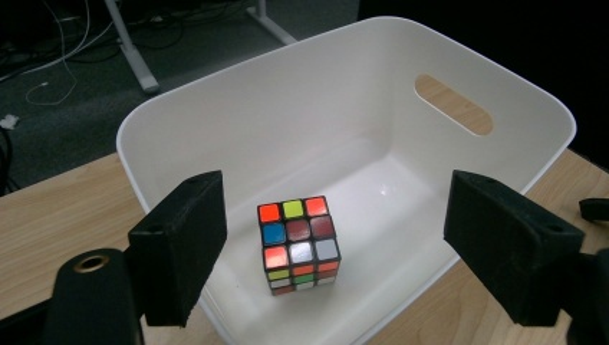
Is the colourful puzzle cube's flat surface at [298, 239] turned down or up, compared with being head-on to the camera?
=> Up
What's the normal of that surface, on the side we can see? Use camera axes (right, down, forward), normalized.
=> (0.03, -0.59, -0.81)
